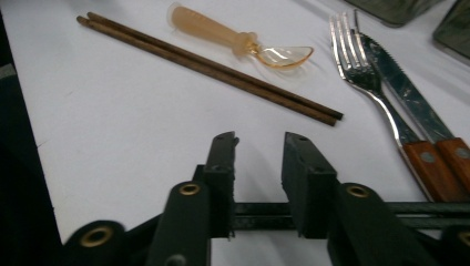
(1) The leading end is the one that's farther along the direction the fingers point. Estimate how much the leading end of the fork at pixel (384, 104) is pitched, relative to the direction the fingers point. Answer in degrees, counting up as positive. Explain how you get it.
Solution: Ends: upper (327, 19); lower (451, 204)
Axis, lower to upper (right, down, forward): (-0.13, -0.80, 0.58)
Fingers: (-0.01, -0.31, 0.95)
Result: 36
